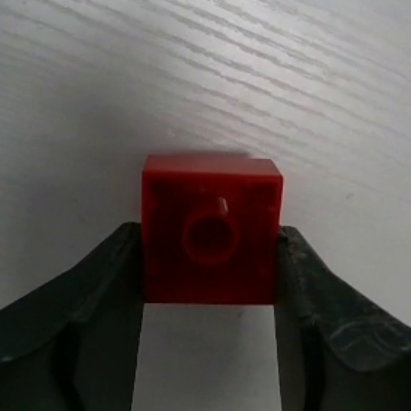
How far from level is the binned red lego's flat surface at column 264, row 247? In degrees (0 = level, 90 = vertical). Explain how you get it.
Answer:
Normal (right, down, forward): [0.02, 0.30, -0.95]
Up: [0.12, 0.26, -0.96]
Result: 6°
